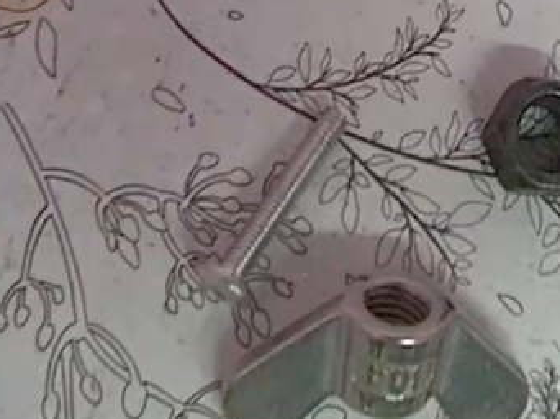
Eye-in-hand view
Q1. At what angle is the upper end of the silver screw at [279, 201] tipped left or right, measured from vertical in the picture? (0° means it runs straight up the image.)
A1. 35 degrees right

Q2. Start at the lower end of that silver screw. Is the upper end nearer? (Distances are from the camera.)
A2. no

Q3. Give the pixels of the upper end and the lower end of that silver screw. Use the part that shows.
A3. [344, 107] and [209, 301]

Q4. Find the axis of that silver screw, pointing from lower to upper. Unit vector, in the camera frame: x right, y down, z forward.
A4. x=0.58, y=-0.77, z=0.25

